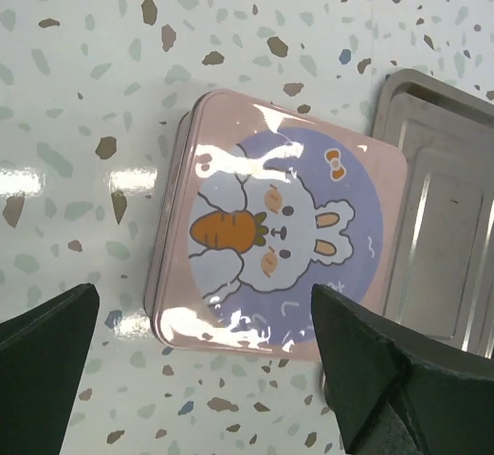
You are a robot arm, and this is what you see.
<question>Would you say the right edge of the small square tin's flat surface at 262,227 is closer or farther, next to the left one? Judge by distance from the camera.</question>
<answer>Farther</answer>
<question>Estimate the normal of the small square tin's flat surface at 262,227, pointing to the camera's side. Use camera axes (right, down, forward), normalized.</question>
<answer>x=0.37, y=0.06, z=-0.92</answer>
